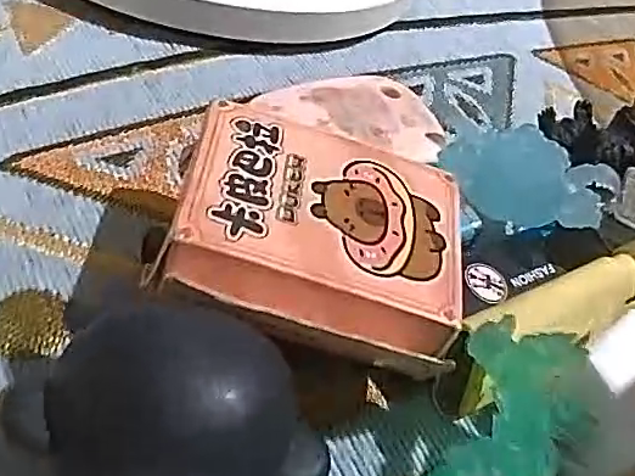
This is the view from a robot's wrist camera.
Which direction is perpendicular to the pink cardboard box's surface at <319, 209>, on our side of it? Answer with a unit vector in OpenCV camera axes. (0.32, -0.59, -0.74)
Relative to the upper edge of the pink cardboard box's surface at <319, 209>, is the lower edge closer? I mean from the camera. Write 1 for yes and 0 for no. 1
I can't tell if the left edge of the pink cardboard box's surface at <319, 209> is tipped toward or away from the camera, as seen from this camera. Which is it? Toward the camera.
